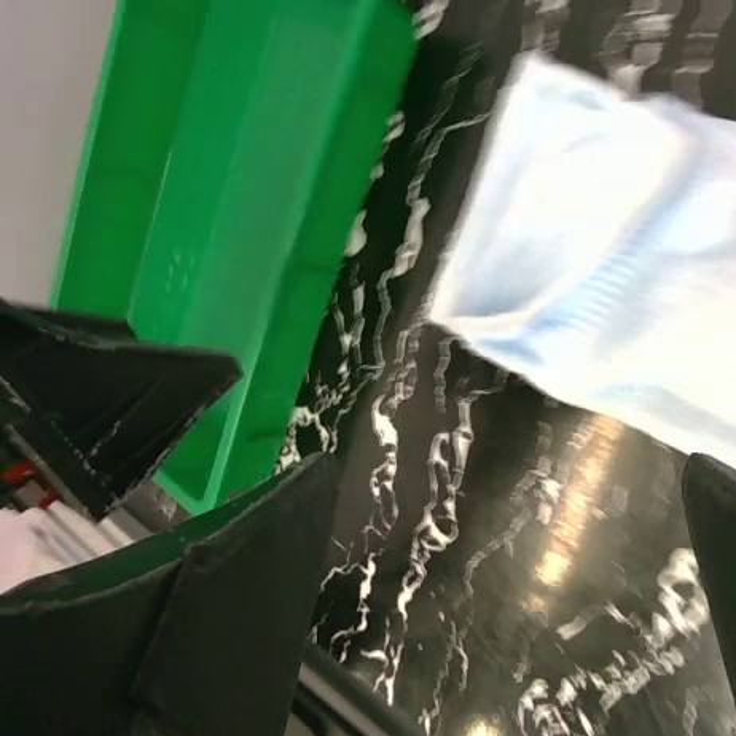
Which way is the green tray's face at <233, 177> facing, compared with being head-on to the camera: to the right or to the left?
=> left
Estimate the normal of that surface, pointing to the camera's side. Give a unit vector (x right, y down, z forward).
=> [-0.64, 0.00, -0.77]
